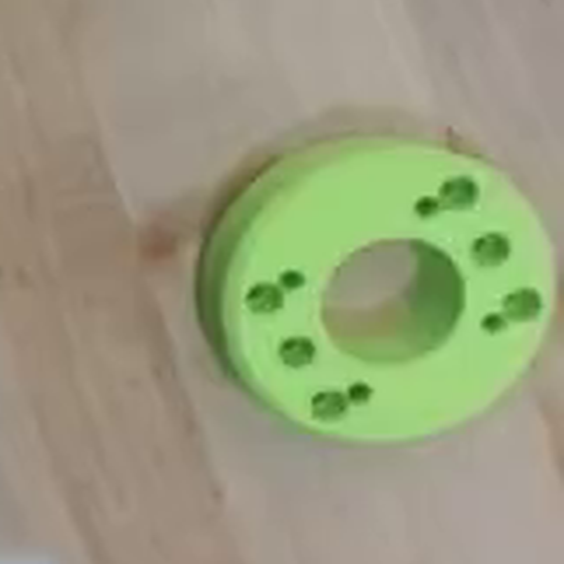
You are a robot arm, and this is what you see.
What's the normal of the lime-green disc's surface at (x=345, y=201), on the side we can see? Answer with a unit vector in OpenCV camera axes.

[0.45, 0.30, -0.84]

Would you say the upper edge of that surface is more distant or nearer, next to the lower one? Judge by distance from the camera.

Nearer.

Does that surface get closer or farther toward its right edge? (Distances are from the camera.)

Farther.

